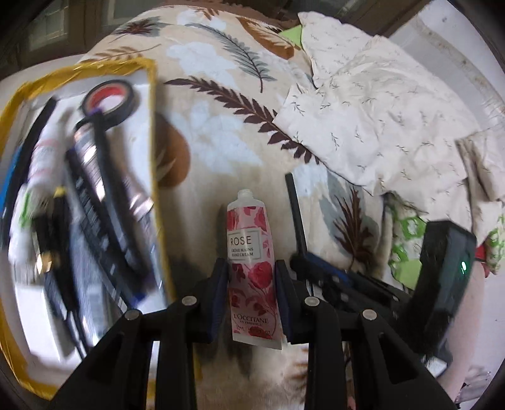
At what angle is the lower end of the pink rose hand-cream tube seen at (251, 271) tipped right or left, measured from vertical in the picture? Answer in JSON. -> {"direction": "right", "degrees": 4}
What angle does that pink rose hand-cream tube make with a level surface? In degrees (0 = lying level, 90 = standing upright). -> 2°
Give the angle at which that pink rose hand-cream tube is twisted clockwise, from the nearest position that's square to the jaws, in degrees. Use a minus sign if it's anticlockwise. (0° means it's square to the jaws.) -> -5
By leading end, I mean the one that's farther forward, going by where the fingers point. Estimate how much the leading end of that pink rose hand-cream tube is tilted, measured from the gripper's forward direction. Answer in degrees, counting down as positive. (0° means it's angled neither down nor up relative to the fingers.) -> -65
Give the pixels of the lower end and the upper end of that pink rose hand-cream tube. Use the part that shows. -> (257, 352) and (245, 188)
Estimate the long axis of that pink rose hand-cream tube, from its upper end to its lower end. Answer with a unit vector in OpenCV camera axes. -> [0.08, 0.97, -0.21]
